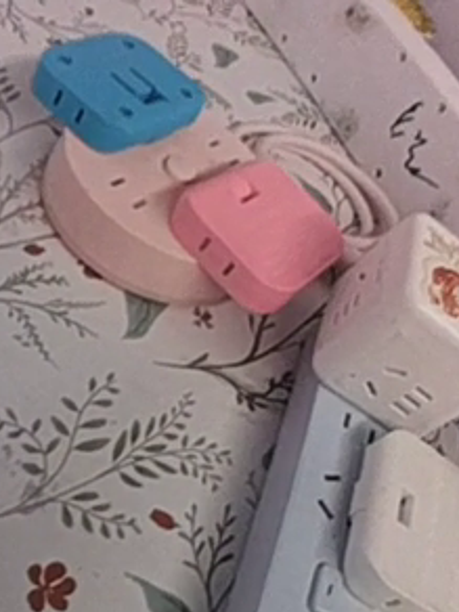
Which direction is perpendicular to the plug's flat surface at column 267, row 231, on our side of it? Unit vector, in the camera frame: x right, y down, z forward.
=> (0.51, -0.54, -0.67)
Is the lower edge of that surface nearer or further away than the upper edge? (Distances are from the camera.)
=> Nearer
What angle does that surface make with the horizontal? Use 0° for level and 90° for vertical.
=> 1 degree
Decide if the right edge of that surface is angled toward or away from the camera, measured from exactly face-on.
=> Away
